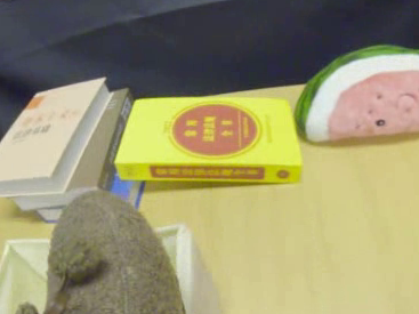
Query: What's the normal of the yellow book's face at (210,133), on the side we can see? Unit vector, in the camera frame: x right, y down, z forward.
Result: [-0.01, -0.71, -0.70]
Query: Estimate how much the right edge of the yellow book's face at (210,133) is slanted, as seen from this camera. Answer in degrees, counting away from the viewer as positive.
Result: -1
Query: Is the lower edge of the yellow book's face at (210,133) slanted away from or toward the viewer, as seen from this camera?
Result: Toward.
